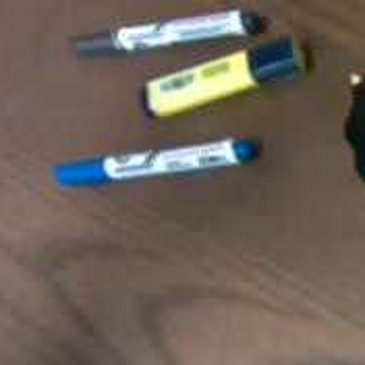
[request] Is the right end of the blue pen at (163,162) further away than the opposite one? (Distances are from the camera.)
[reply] No
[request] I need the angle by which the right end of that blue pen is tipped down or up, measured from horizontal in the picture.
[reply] 8 degrees up
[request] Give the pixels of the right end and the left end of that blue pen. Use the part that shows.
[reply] (258,148) and (54,176)
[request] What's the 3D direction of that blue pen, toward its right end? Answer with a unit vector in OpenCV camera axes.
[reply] [0.80, -0.18, -0.58]
